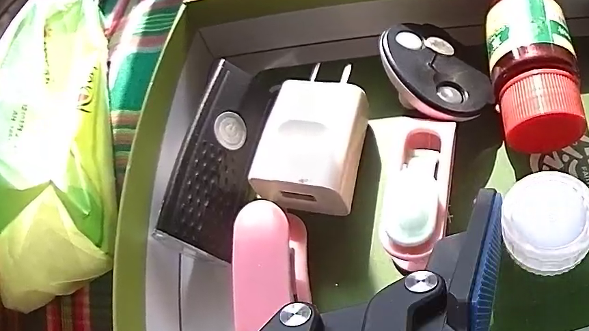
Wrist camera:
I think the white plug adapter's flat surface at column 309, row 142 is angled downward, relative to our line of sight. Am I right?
no

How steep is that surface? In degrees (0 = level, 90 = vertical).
1 degree

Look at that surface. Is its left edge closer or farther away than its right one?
farther away

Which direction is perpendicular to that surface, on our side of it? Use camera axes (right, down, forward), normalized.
x=-0.29, y=-0.49, z=-0.82

